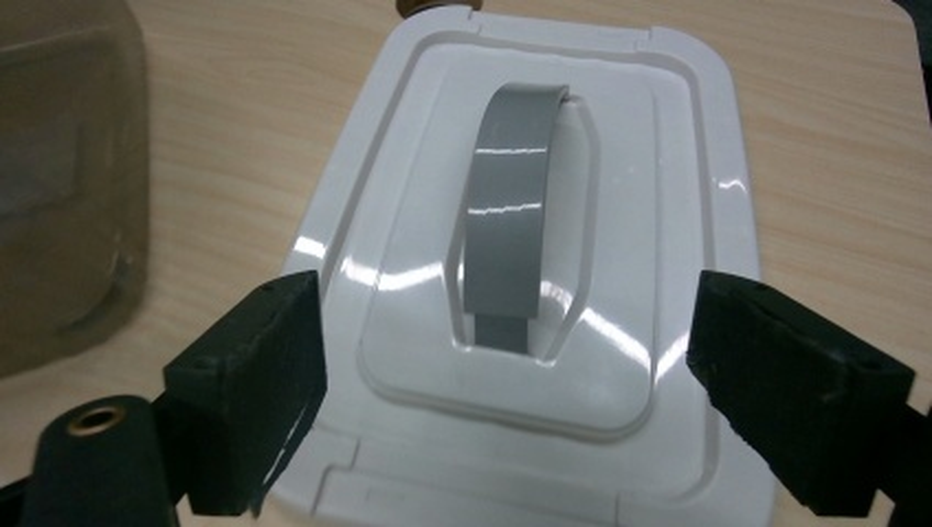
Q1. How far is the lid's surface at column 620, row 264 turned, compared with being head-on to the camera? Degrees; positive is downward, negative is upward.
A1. -30

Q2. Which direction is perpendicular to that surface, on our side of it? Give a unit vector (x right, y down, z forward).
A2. x=-0.01, y=-0.49, z=-0.87

